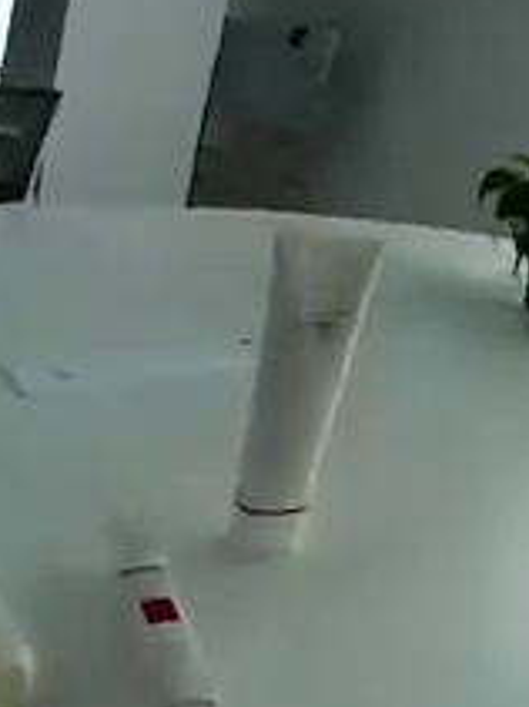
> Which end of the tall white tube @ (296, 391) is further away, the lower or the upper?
lower
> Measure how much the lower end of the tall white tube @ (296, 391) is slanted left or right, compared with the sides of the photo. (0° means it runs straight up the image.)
left by 13 deg
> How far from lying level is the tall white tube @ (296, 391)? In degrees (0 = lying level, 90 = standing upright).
87 deg
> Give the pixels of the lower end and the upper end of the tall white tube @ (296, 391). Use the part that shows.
(260, 553) and (333, 230)
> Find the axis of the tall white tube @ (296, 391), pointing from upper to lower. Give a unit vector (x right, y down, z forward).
[-0.18, 0.93, 0.33]
